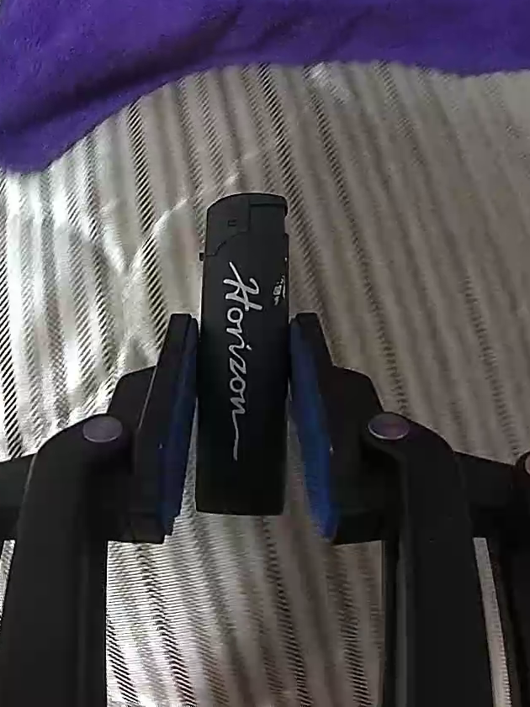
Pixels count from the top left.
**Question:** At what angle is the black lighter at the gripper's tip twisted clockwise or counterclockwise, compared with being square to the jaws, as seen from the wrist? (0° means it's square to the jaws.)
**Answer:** 3 degrees clockwise

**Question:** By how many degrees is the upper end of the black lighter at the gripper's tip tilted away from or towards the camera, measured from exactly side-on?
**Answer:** 6 degrees away from the camera

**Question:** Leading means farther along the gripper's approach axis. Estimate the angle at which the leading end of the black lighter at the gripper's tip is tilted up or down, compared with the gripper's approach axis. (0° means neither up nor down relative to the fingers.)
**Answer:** 52 degrees up

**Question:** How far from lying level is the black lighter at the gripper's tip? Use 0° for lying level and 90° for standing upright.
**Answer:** 4 degrees

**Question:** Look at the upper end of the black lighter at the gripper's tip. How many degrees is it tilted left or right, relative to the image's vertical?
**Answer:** 2 degrees right

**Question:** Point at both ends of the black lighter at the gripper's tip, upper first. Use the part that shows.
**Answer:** column 249, row 193 and column 236, row 514

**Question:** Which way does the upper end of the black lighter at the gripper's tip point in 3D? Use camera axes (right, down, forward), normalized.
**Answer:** x=0.03, y=-1.00, z=0.09

